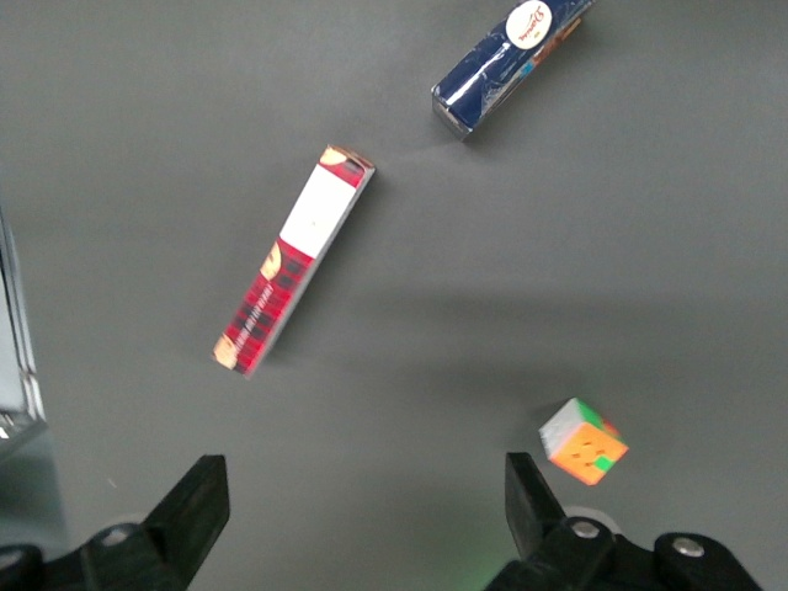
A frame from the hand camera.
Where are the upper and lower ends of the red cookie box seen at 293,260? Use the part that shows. 354,152 and 231,370
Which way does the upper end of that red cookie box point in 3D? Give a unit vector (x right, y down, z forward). x=0.52, y=-0.81, z=-0.27
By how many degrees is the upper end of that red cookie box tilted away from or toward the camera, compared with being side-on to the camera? 20 degrees toward
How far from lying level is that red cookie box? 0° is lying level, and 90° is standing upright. 0 degrees
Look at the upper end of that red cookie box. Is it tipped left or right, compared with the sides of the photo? Right
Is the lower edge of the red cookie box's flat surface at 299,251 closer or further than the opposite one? Further
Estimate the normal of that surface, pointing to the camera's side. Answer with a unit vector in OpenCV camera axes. x=-0.06, y=0.28, z=-0.96
